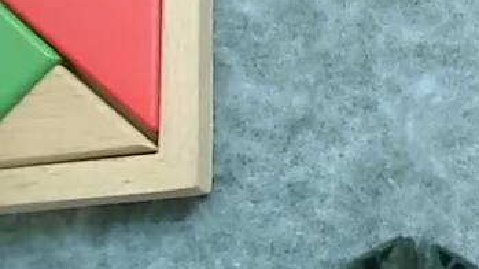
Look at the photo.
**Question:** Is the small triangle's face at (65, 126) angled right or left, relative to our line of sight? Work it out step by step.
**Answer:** Normal (right, down, forward): x=-0.31, y=-0.26, z=-0.92
Result: left

